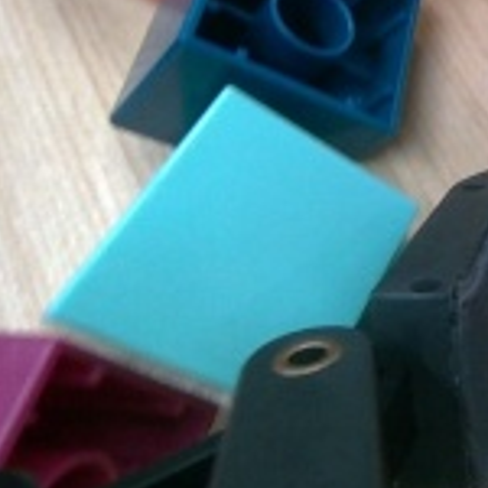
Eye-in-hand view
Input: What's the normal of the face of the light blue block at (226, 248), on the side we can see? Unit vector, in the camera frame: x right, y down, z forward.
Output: [0.20, -0.08, -0.98]
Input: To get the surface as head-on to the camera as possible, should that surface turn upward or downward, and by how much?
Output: turn it 5 degrees downward
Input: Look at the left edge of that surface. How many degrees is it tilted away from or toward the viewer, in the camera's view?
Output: 11 degrees toward the viewer
